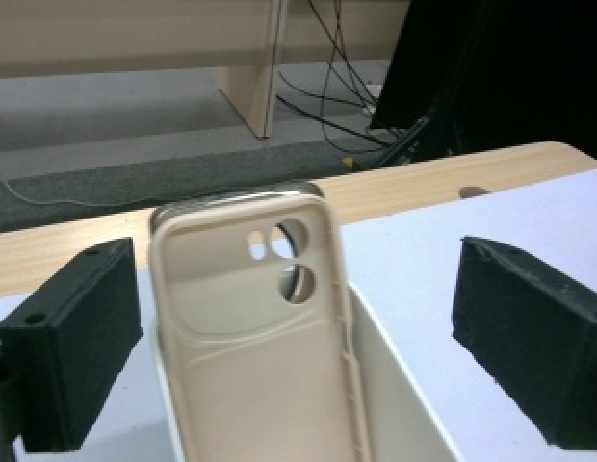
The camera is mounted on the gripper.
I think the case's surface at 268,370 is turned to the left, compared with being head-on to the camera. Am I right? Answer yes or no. no
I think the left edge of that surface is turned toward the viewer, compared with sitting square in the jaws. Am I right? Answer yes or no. yes
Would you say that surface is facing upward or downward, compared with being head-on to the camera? down
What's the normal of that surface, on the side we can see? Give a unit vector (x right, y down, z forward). (0.39, 0.09, -0.92)
